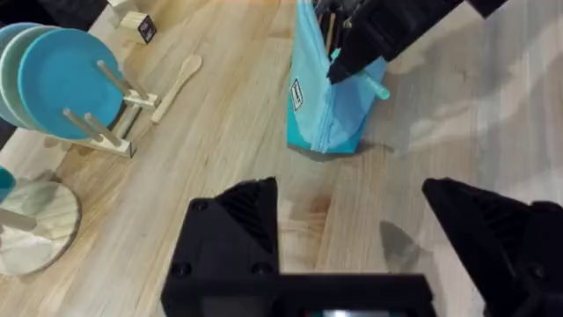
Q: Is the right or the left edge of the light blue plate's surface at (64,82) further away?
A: the right edge
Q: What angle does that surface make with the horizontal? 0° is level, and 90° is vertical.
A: 82 degrees
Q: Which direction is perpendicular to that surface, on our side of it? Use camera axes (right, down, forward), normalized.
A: x=0.92, y=0.19, z=-0.34
